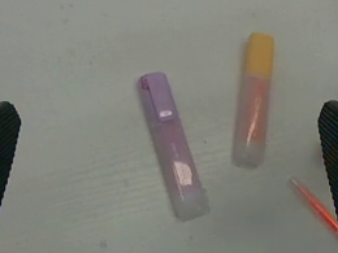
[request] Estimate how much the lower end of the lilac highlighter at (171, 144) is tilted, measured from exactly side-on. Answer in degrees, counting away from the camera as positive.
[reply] -9
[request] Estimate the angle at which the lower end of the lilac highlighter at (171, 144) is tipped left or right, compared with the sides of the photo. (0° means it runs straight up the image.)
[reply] Right by 16 degrees.
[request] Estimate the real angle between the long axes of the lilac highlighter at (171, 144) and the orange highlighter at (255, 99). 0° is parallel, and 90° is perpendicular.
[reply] 27 degrees.
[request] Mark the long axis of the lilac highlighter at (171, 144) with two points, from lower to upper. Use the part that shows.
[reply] (193, 218) and (151, 73)
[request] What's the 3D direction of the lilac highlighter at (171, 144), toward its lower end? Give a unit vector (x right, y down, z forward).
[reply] x=0.28, y=0.94, z=-0.20
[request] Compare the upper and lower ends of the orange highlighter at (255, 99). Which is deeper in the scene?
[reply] The upper end.
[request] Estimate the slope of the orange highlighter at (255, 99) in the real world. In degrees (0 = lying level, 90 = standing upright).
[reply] 4 degrees.
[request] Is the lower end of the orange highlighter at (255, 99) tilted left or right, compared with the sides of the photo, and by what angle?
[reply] Left by 7 degrees.
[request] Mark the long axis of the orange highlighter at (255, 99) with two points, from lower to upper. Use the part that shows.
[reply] (246, 167) and (263, 33)
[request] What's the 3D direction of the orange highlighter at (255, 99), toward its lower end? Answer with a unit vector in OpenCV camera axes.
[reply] x=-0.18, y=0.94, z=-0.30
